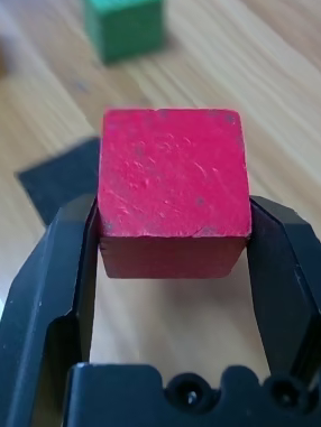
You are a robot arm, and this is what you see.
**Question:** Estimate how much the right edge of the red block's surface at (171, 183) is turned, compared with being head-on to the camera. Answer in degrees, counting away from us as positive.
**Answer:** 5

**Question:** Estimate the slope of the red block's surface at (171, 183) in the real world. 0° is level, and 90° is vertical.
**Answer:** 6°

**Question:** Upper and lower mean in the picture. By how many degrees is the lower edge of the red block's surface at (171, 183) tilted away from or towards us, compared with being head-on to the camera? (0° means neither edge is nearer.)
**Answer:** 26° towards

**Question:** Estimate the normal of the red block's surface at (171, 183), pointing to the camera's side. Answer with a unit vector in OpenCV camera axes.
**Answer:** (0.06, -0.37, -0.93)

